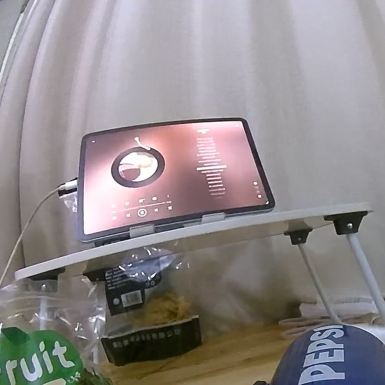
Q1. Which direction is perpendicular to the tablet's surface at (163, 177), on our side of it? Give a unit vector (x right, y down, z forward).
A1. (0.08, -0.62, -0.78)

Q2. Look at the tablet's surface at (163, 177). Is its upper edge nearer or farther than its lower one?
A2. Farther.

